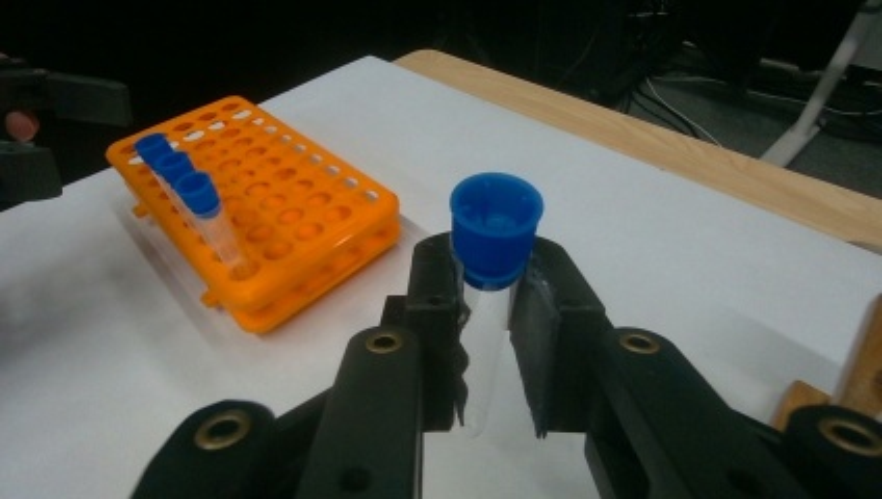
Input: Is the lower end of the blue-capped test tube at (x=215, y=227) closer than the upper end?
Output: no
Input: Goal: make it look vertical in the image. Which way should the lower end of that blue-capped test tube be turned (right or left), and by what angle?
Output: turn it 29 degrees left
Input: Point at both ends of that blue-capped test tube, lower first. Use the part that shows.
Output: (x=243, y=278) and (x=186, y=173)
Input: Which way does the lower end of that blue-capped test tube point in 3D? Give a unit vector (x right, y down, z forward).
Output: x=-0.04, y=0.61, z=0.79
